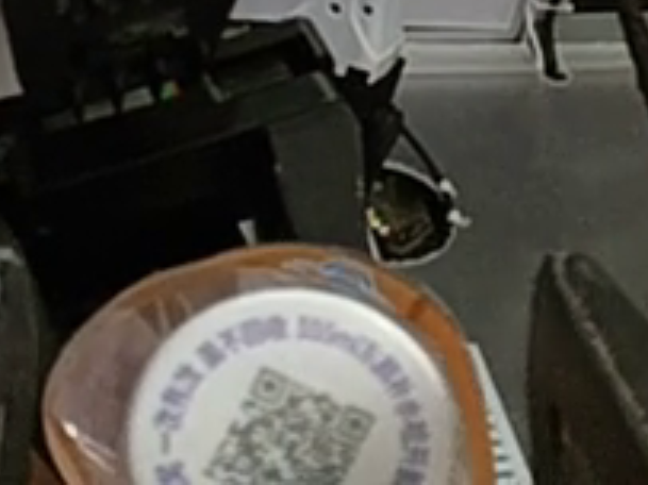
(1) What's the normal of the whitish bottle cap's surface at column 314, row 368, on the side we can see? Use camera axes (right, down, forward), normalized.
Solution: (0.04, -0.43, -0.90)
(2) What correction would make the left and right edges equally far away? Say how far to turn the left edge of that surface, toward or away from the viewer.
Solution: Turn it 2 degrees away from the viewer
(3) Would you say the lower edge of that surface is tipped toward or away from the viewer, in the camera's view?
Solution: Toward
